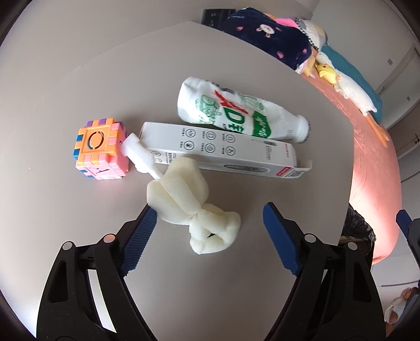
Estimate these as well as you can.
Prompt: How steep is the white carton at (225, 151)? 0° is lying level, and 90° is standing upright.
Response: 2°

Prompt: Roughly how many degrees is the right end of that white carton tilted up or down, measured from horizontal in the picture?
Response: down by 10°

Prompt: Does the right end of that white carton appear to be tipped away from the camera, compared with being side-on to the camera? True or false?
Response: true

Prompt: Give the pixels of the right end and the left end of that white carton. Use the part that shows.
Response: (311, 168) and (139, 138)

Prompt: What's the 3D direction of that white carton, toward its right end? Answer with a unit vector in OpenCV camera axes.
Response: x=0.98, y=0.14, z=0.17

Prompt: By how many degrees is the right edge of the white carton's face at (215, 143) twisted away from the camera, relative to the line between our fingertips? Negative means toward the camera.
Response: 10

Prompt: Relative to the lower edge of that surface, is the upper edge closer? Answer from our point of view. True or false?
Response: false

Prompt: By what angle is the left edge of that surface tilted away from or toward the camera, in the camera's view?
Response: toward by 13°

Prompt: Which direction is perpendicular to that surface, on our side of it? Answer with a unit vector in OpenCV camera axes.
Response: x=0.18, y=-0.29, z=-0.94

